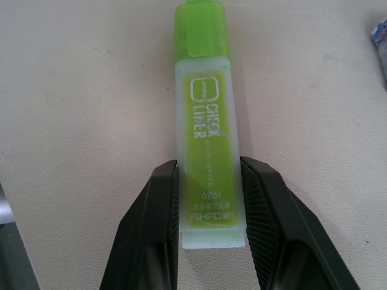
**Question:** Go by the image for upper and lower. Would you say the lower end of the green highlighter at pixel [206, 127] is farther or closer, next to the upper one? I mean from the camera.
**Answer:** Closer.

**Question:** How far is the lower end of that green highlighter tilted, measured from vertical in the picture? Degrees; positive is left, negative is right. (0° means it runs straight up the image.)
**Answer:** -3

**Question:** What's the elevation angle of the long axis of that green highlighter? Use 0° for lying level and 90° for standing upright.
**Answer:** 1°.

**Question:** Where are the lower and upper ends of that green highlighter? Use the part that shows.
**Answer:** [213, 248] and [199, 0]

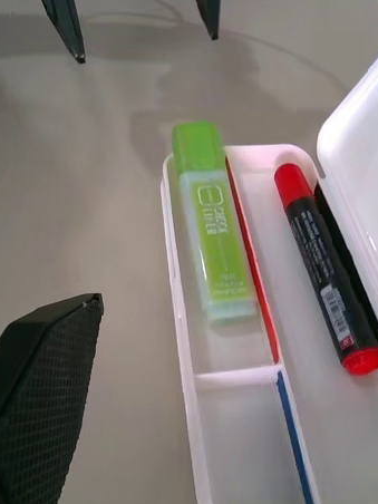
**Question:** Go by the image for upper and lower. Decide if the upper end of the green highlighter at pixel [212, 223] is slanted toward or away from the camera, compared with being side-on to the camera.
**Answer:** Away from the camera.

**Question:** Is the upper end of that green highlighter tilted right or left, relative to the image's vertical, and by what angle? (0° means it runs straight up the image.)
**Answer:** Left by 11°.

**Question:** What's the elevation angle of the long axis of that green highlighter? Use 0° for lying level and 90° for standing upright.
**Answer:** 9°.

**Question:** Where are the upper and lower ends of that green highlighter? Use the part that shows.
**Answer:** [191, 122] and [231, 321]

